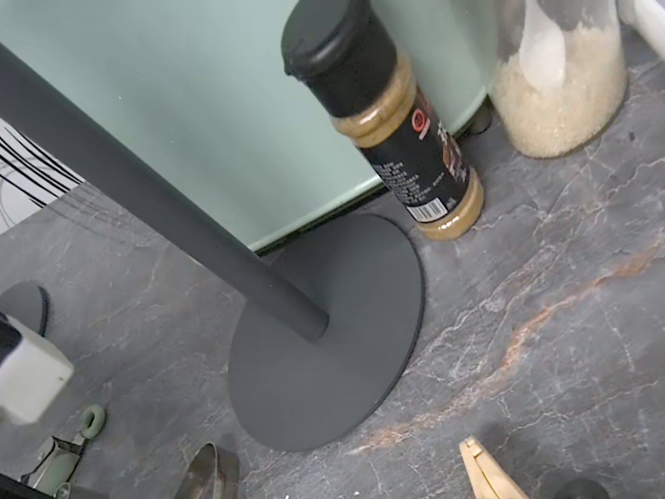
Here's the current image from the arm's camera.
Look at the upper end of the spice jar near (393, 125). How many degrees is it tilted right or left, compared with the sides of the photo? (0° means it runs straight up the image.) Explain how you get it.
Ends: upper (299, 0); lower (469, 227)
Result: left by 37 degrees
